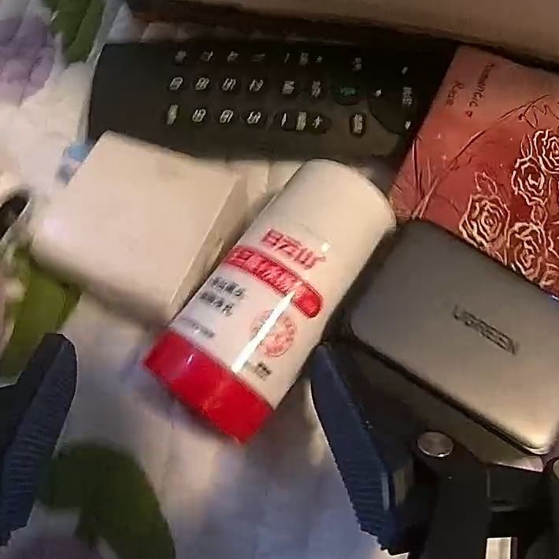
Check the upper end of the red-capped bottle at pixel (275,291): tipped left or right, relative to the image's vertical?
right
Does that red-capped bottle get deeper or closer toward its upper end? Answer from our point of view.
deeper
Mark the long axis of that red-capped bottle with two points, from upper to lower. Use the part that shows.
(356,166) and (188,412)
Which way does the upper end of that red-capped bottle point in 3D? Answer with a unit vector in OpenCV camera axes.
x=0.54, y=-0.80, z=0.27
